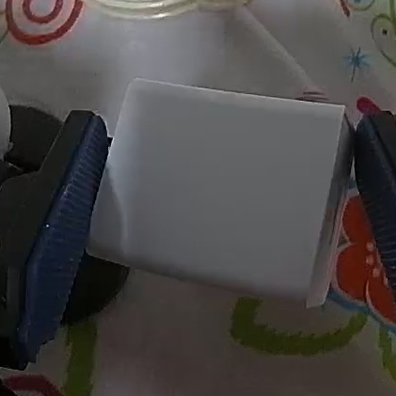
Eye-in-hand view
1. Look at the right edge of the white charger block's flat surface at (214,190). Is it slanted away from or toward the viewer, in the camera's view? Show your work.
Normal (right, down, forward): (-0.30, -0.14, -0.95)
Result: Toward.
